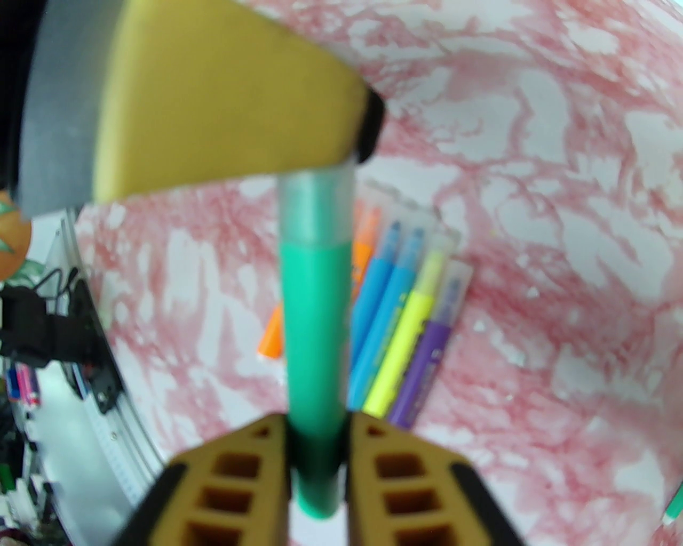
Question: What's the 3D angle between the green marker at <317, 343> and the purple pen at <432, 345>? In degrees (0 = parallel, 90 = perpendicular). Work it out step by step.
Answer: Ends: upper <316, 161>; lower <319, 518>
Axis, lower to upper (right, down, forward): x=0.02, y=-0.94, z=-0.35
Other ends: upper <461, 262>; lower <397, 426>
Other axis, lower to upper: x=0.35, y=-0.94, z=0.05
Result: 30 deg.

